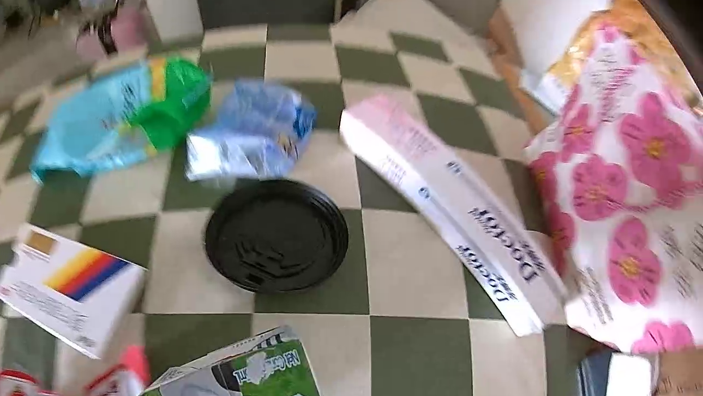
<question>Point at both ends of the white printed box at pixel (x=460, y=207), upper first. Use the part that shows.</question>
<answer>(x=348, y=105) and (x=548, y=330)</answer>
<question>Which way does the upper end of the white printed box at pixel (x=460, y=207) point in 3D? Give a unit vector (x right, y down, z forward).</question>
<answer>(-0.66, -0.68, 0.33)</answer>
